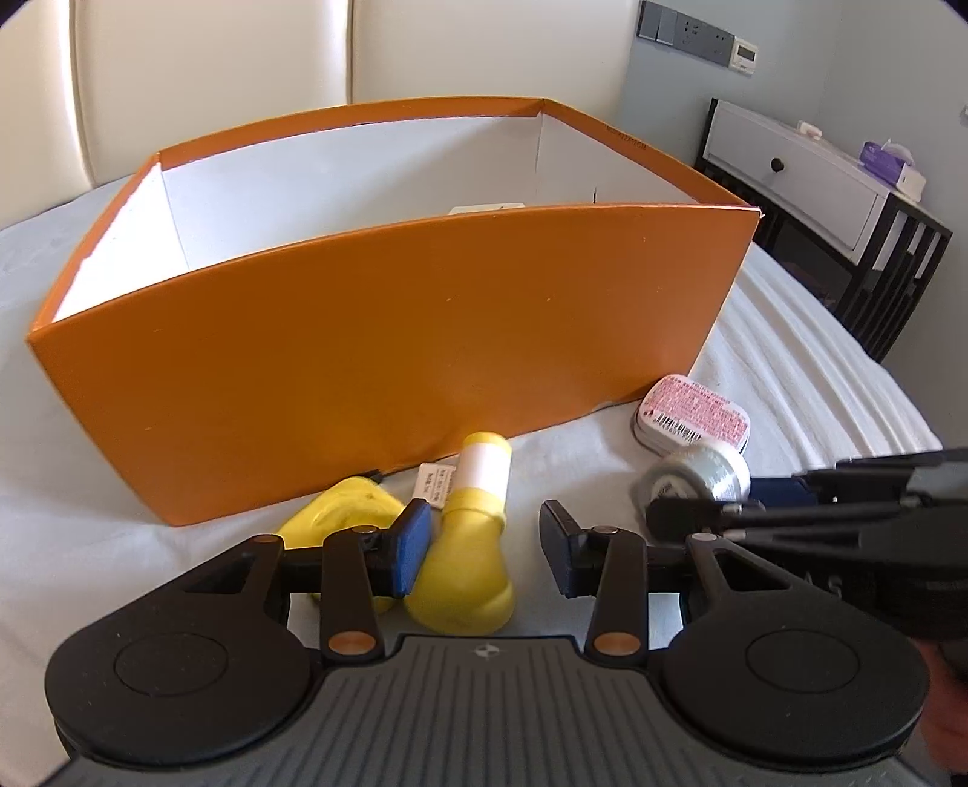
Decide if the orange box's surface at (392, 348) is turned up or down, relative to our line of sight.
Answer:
down
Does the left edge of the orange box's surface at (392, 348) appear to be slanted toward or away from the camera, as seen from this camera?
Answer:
toward
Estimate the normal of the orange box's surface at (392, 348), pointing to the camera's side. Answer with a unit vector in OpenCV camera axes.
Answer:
x=0.38, y=0.68, z=-0.62
